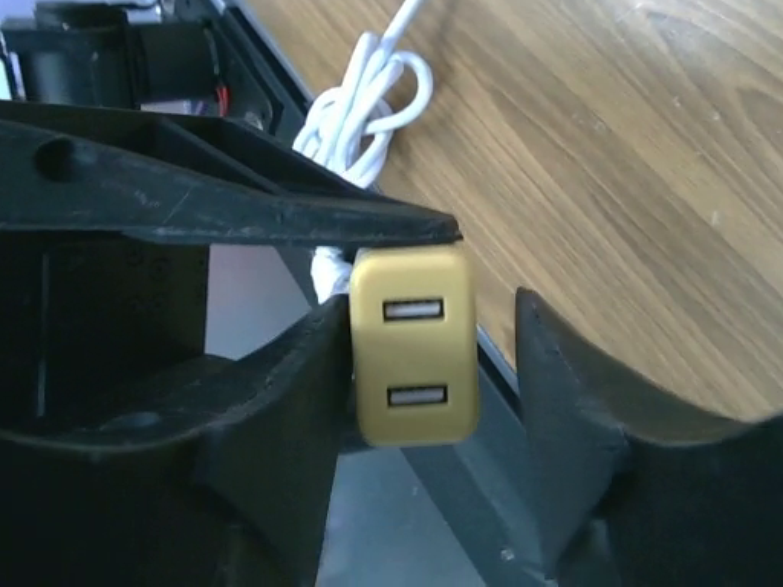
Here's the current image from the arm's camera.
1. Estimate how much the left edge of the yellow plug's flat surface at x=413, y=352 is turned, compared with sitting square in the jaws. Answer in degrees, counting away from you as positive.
-5
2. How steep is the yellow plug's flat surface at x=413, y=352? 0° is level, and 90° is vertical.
52°
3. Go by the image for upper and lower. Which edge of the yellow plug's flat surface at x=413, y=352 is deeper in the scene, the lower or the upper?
lower
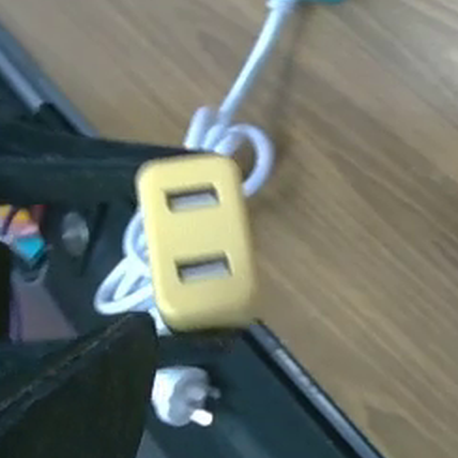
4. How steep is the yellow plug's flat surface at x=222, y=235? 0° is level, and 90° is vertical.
55°
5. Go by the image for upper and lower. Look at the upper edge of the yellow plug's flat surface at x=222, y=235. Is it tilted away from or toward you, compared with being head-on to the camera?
away
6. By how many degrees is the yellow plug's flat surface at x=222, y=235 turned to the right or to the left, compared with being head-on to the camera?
left by 1°
